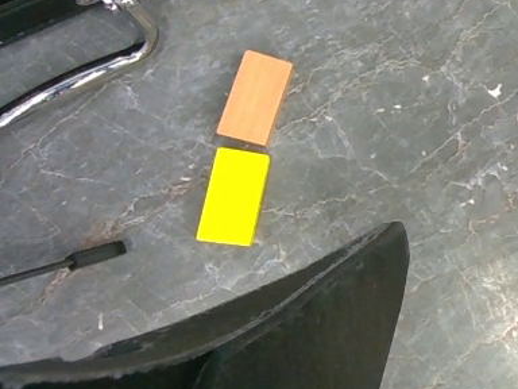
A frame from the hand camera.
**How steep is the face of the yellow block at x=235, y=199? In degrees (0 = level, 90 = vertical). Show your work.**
Normal (right, down, forward): [0.01, -0.05, -1.00]
Up: [-0.07, -0.11, -0.99]
Result: 6°

